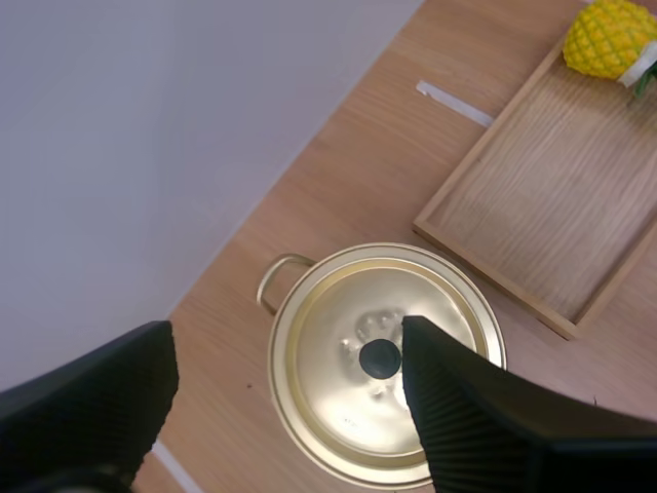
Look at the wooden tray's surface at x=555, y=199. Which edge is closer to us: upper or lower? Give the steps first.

Normal (right, down, forward): (-0.24, -0.23, -0.94)
Result: Lower.

